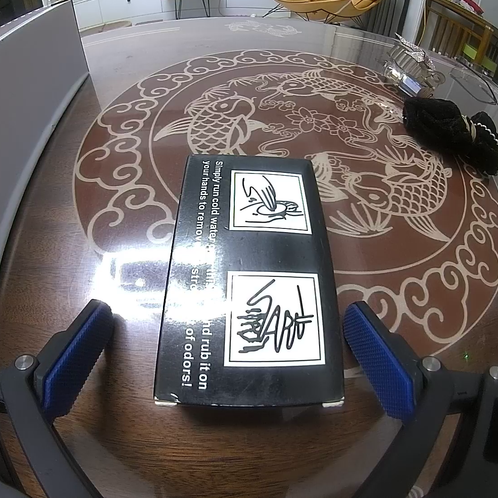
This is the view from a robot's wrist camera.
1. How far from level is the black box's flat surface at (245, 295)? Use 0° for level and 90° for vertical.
2 degrees.
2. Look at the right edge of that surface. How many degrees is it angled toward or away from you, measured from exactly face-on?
Away by 4 degrees.
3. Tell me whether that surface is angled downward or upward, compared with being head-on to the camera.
Up.
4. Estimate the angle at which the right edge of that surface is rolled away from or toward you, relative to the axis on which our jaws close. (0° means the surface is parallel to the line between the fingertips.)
0 degrees.
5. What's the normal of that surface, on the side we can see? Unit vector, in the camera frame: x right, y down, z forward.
(0.08, -0.51, -0.85)
